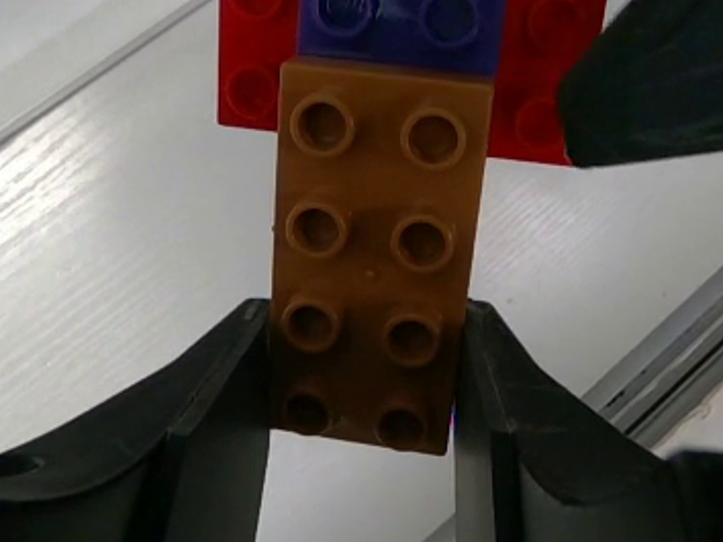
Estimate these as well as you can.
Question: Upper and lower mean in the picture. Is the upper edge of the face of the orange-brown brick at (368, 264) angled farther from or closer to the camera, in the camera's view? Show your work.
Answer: Normal (right, down, forward): (-0.10, 0.36, -0.93)
Result: closer

